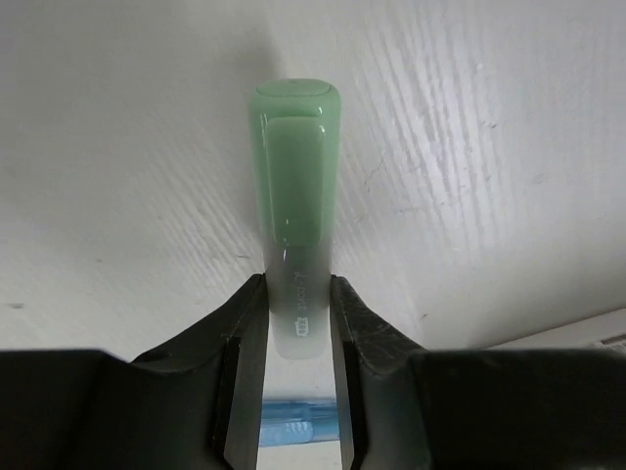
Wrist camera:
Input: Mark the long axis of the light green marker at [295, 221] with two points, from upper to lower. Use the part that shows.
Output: [292, 79] and [298, 358]
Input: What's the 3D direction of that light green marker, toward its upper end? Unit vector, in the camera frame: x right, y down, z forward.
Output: x=0.02, y=-0.73, z=-0.68
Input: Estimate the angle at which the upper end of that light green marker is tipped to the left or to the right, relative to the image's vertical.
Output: 1 degree left
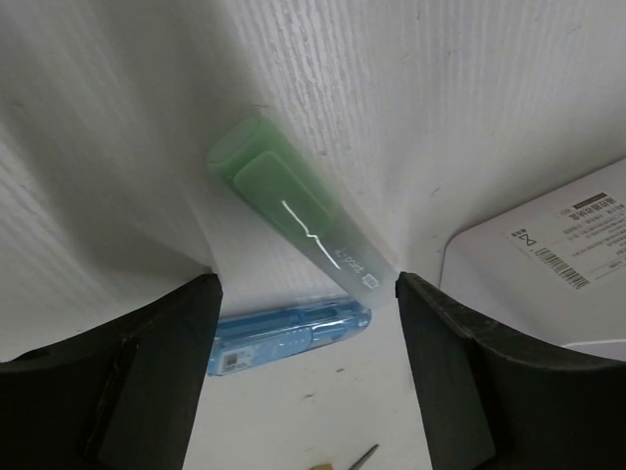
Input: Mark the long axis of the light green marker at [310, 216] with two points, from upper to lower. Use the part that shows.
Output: [229, 130] and [388, 300]
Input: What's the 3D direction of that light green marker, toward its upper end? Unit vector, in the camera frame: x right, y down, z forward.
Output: x=-0.47, y=-0.48, z=-0.74
